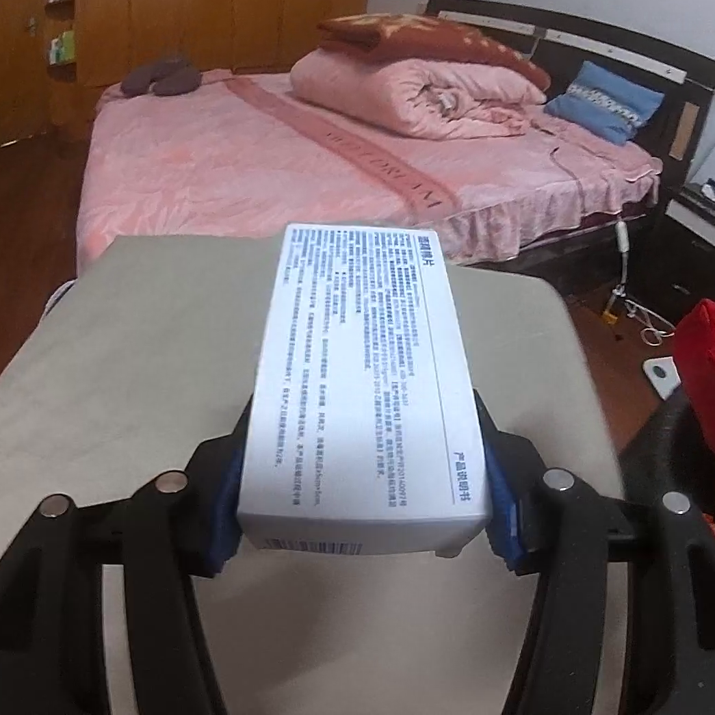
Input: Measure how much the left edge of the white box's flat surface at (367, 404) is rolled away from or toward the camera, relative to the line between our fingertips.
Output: 4° toward the camera
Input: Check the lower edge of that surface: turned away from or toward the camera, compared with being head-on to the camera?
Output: toward the camera
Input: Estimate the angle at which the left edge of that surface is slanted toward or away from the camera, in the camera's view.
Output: 6° toward the camera
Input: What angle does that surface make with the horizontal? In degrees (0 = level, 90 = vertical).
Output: 7°
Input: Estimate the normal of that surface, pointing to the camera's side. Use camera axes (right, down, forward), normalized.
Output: x=0.07, y=-0.61, z=-0.79
